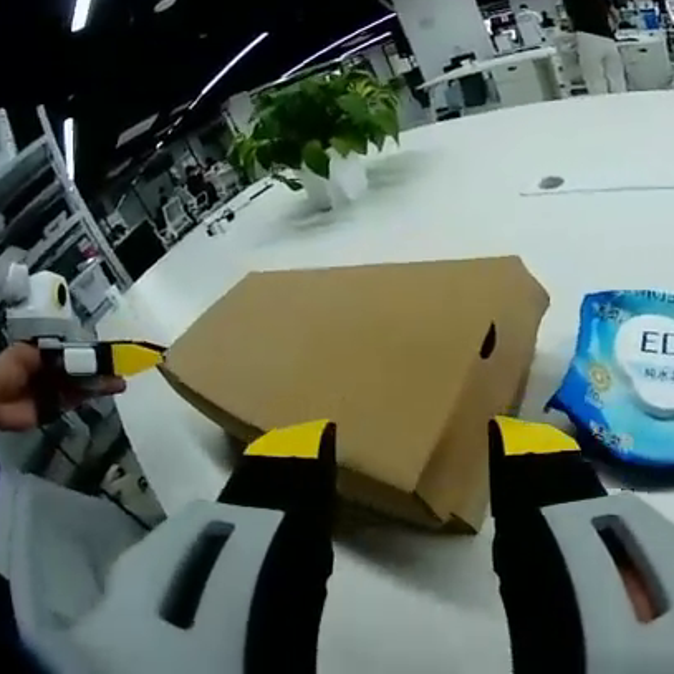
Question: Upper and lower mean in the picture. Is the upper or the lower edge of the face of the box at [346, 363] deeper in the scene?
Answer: Upper

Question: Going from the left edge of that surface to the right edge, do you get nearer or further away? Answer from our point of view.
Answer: Nearer

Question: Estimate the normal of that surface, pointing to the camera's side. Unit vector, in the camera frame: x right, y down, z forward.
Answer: [-0.47, -0.70, -0.54]

